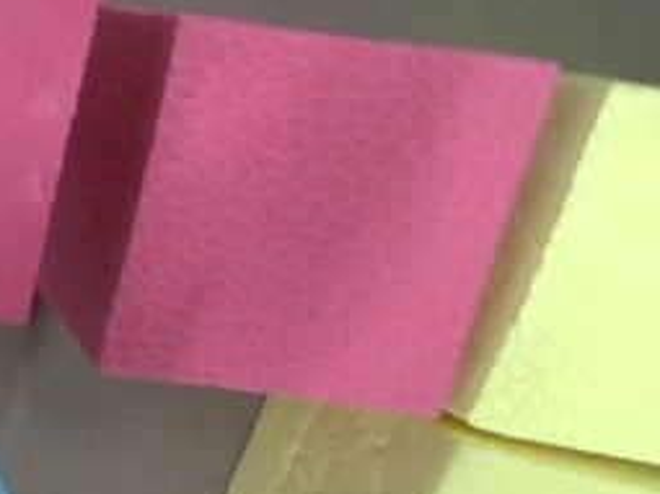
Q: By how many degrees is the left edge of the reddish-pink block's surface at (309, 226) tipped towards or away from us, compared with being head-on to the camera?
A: 24° towards us
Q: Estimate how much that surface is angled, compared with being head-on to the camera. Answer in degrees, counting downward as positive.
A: 16
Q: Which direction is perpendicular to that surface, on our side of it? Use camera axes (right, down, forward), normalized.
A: x=0.41, y=0.27, z=-0.87
